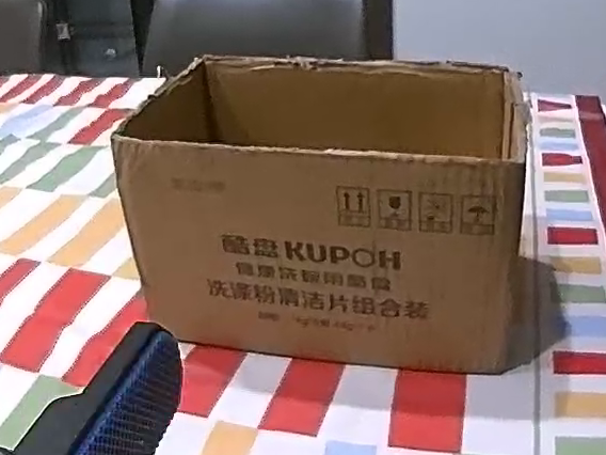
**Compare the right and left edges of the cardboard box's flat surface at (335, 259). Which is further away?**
the left edge

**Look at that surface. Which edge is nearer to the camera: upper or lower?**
the upper edge

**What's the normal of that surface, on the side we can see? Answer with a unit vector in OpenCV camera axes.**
[-0.27, 0.55, -0.79]

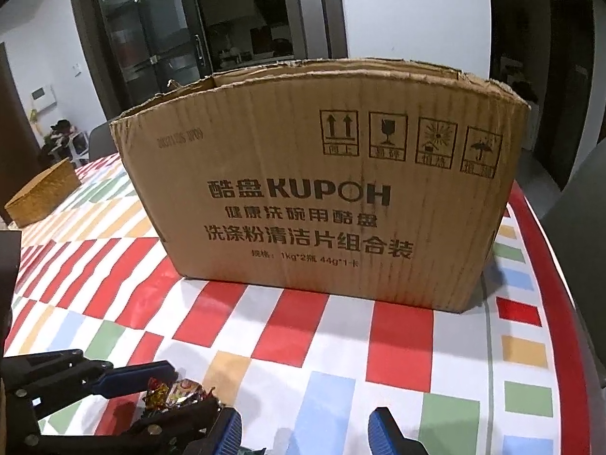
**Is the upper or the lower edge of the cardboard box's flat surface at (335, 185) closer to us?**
the upper edge

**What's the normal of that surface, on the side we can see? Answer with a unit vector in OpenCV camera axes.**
[-0.27, 0.60, -0.75]

